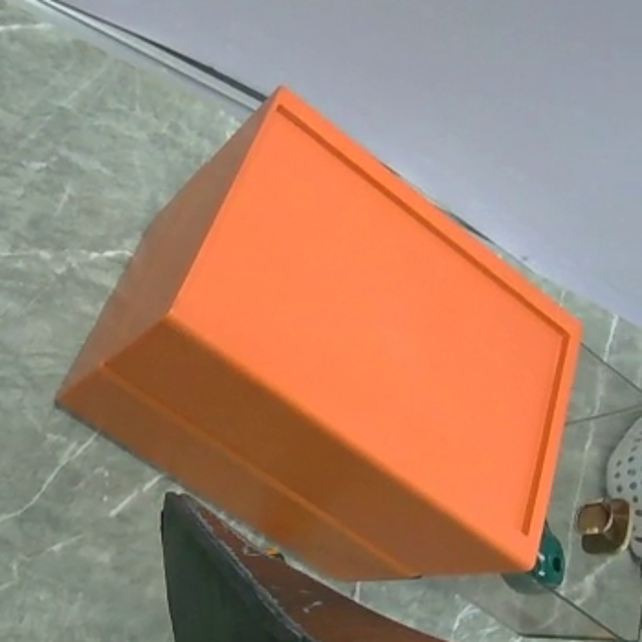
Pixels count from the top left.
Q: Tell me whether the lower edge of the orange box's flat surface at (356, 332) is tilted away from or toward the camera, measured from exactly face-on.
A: toward
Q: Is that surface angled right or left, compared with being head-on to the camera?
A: right
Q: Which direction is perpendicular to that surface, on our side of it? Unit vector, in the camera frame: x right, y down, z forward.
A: (0.63, -0.35, -0.69)
